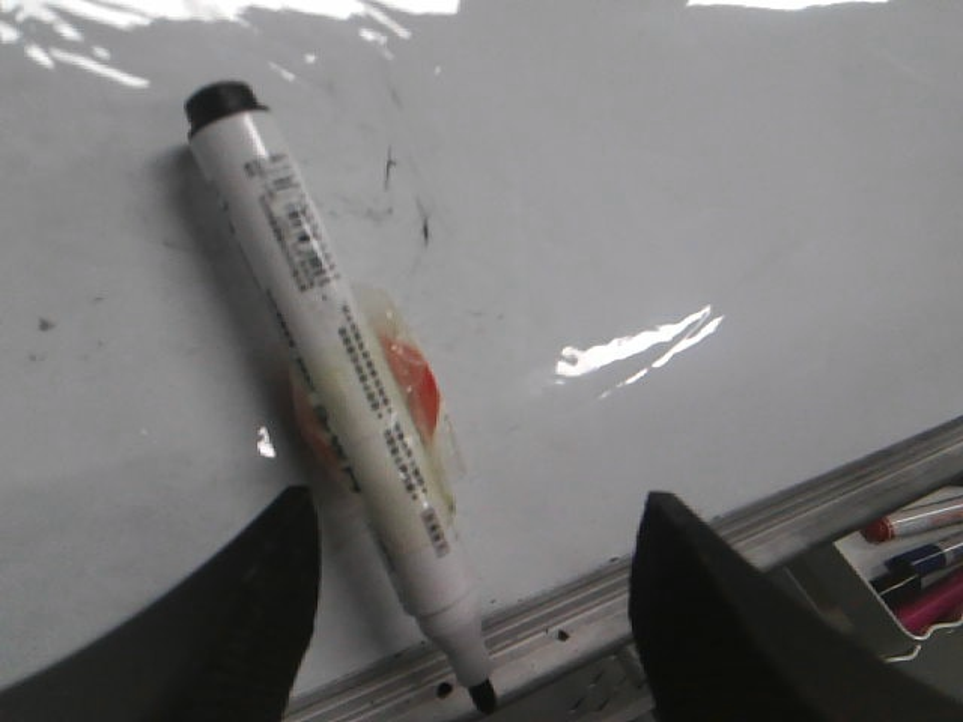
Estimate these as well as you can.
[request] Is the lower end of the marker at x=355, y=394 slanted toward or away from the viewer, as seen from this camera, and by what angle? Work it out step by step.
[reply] Ends: lower x=494, y=708; upper x=214, y=84
Axis, upper to lower (right, down, forward): x=0.38, y=0.91, z=0.18
Result: 11° away.
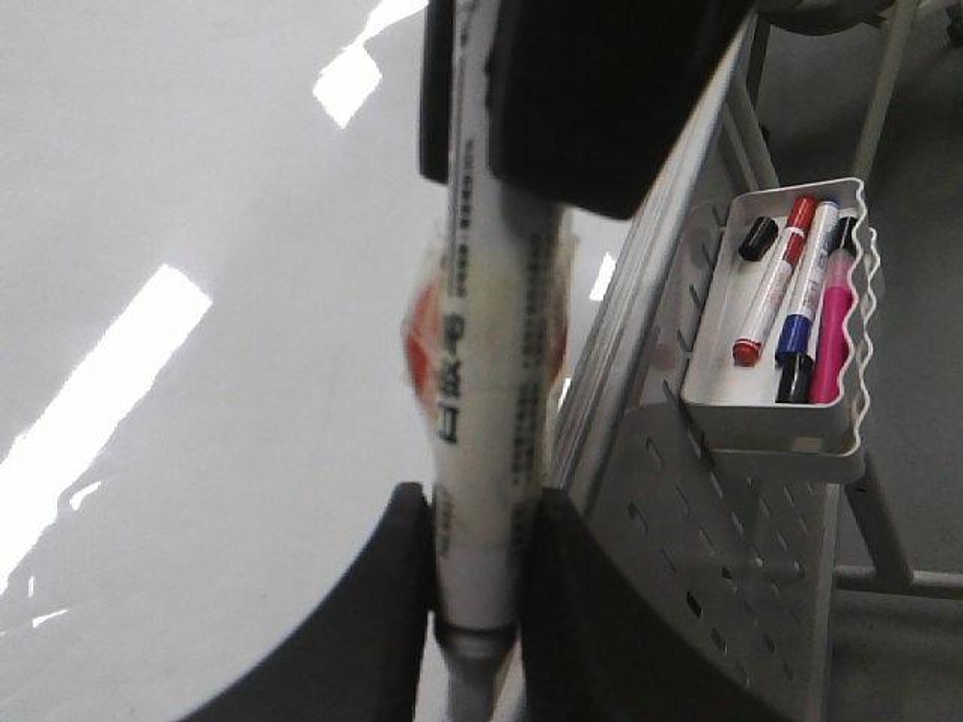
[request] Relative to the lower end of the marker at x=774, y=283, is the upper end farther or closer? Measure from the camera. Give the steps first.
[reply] Ends: upper x=810, y=197; lower x=739, y=365
Axis, lower to upper (right, down, forward): x=0.48, y=-0.73, z=0.48
Result: Farther.
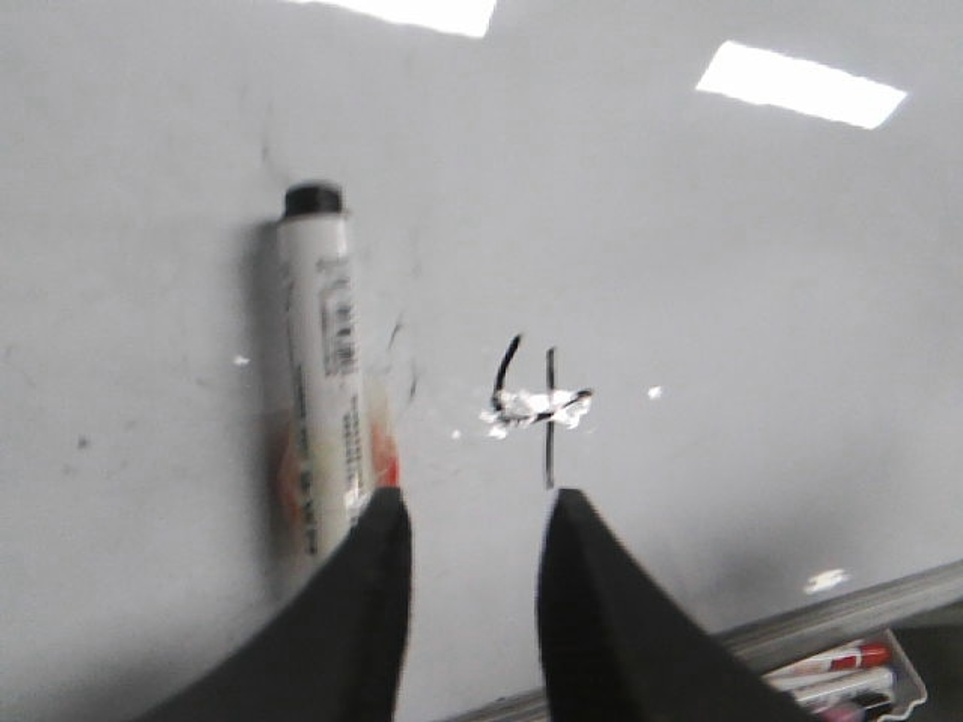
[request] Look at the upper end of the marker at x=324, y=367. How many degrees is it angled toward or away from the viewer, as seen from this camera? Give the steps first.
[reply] Ends: upper x=304, y=182; lower x=344, y=555
Axis, lower to upper (right, down, forward): x=-0.09, y=-0.99, z=-0.13
Result: 7° toward.
